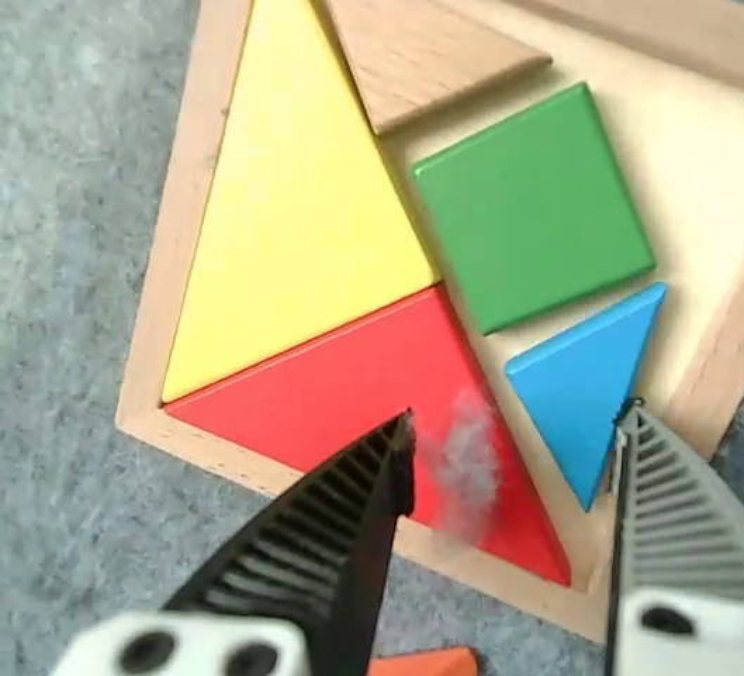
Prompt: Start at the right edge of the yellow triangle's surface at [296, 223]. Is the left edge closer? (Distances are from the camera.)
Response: Nope

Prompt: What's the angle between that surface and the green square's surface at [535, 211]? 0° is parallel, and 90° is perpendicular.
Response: 0 degrees

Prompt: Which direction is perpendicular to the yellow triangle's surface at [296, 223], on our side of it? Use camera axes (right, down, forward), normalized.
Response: (-0.30, 0.22, -0.93)

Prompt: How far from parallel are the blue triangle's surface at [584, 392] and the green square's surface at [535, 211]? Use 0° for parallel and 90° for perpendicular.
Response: 1 degree

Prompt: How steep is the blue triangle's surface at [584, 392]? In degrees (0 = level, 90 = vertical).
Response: 2 degrees

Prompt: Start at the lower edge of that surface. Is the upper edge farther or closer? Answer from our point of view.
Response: Closer

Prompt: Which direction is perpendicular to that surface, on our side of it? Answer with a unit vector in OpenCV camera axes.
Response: (-0.32, 0.24, -0.92)

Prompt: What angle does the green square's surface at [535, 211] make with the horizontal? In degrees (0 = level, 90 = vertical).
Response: 1 degree

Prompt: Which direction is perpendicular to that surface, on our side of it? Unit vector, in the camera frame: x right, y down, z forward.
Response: (-0.30, 0.22, -0.93)

